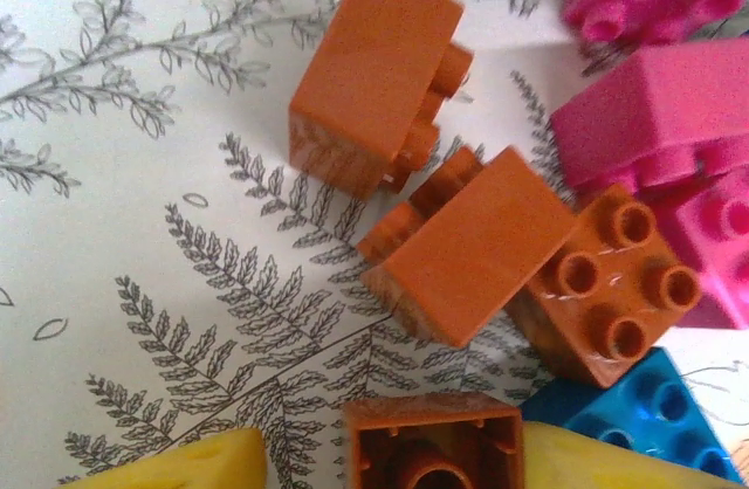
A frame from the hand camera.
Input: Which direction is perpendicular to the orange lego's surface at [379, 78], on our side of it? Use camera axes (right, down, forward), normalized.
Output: x=0.16, y=-0.13, z=-0.98
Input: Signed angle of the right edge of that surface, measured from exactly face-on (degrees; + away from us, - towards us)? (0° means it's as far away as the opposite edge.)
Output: 11
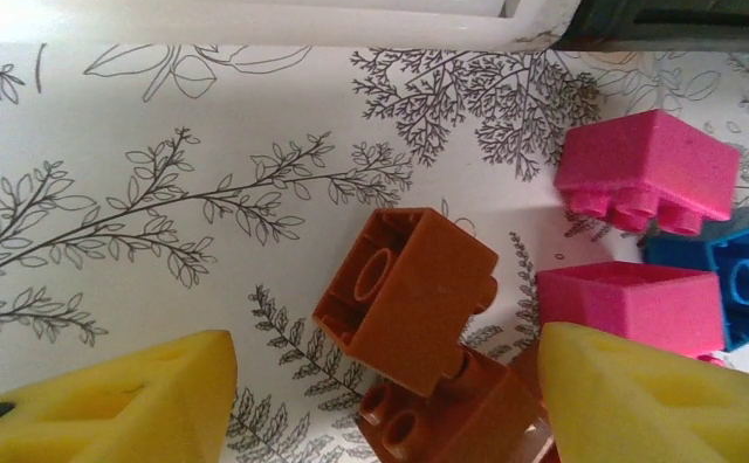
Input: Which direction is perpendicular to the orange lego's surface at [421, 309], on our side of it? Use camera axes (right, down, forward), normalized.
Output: x=0.31, y=0.04, z=-0.95
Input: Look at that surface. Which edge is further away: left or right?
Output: The right edge.
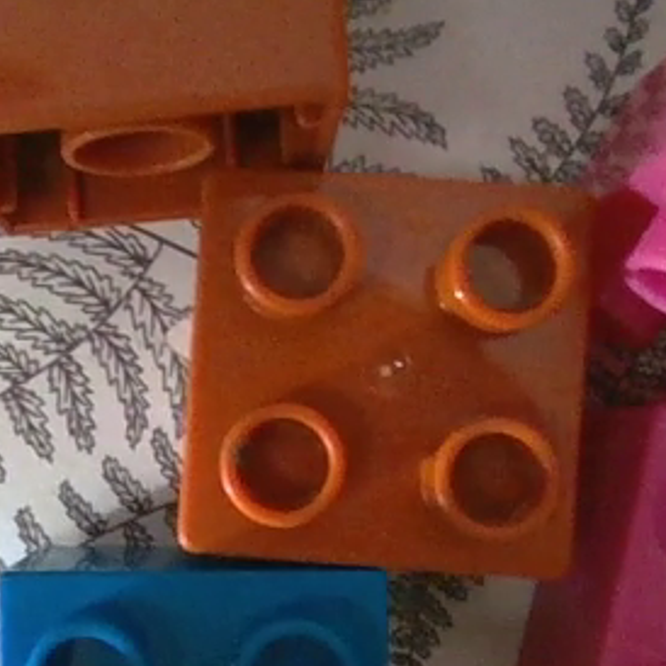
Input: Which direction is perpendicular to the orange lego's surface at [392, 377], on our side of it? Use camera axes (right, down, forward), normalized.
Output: x=0.06, y=-0.13, z=-0.99
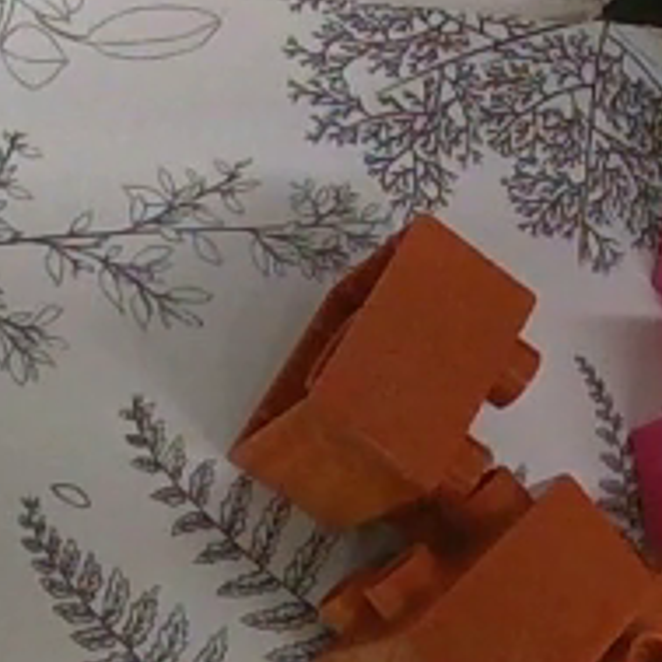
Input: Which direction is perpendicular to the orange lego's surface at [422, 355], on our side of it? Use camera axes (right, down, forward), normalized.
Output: x=0.36, y=-0.30, z=-0.89
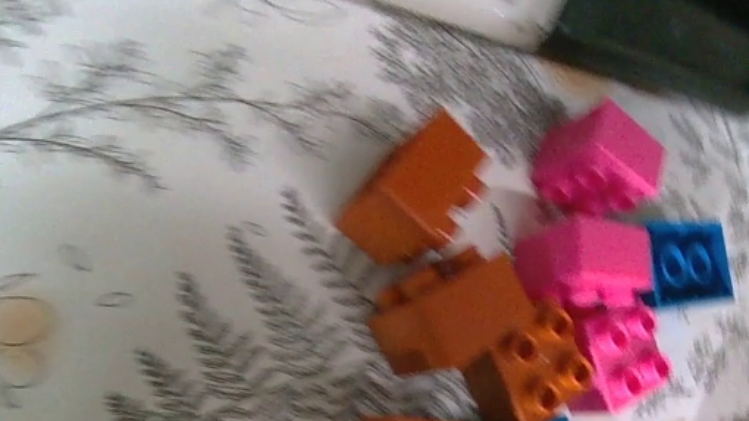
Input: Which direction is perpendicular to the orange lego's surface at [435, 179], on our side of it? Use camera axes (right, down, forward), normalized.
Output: x=0.43, y=-0.31, z=-0.85
